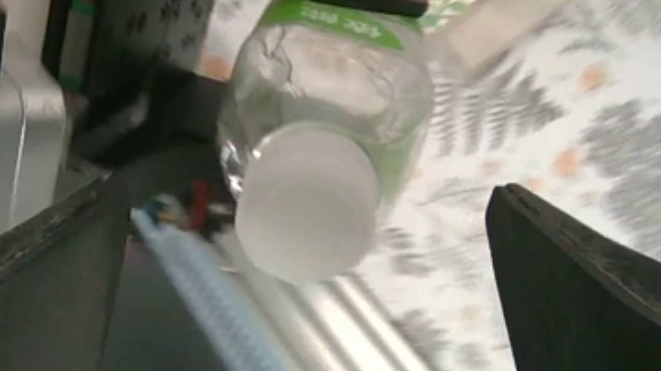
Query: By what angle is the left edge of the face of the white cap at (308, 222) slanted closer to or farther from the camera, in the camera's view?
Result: 8° farther.
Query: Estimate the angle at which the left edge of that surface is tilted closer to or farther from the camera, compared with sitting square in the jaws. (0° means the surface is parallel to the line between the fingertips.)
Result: 6° farther.
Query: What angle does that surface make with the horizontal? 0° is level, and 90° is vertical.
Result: 44°.
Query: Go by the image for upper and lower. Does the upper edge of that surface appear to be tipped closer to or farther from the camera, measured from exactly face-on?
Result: Closer.
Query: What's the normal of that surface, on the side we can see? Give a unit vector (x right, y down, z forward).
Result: [-0.09, 0.46, -0.88]
